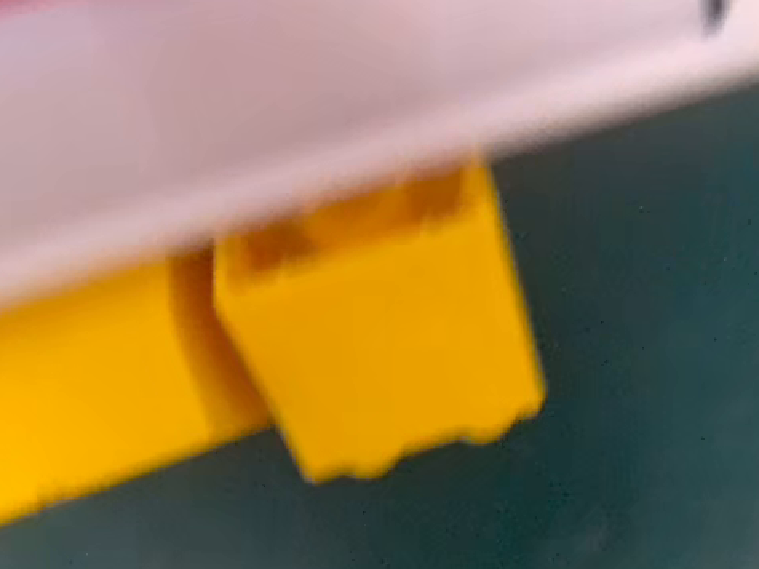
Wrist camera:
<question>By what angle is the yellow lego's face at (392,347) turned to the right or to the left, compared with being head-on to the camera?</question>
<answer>right by 6 deg</answer>
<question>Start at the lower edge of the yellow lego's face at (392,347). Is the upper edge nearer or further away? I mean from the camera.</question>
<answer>nearer</answer>
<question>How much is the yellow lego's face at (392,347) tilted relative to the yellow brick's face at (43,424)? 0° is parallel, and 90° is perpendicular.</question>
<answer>18 deg</answer>
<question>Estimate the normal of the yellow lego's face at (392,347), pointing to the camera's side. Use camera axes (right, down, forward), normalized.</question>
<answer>(0.08, 0.55, -0.83)</answer>
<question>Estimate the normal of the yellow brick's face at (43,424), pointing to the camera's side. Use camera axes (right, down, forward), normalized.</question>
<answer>(0.02, 0.26, -0.97)</answer>
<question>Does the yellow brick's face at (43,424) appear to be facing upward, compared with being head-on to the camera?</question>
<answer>no</answer>
